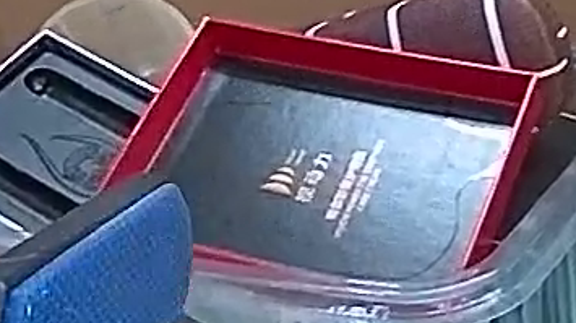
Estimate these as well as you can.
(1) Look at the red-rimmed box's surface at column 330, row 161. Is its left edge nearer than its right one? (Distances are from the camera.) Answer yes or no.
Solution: no
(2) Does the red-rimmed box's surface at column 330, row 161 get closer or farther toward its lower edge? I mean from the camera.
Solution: closer
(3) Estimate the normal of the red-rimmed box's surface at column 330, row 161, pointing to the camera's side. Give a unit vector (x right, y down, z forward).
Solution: (-0.28, -0.60, -0.75)
